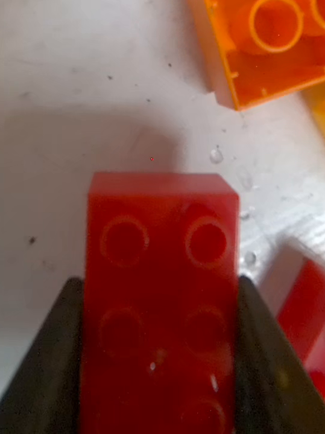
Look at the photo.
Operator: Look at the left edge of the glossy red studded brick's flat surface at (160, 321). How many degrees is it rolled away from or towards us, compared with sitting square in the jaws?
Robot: 3° towards.
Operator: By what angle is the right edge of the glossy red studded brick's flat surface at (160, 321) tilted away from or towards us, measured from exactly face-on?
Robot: 4° away.
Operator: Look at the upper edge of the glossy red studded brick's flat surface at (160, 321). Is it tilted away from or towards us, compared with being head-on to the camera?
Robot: Towards.
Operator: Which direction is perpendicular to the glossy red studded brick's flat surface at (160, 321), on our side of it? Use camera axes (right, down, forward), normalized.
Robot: [0.06, 0.29, -0.96]
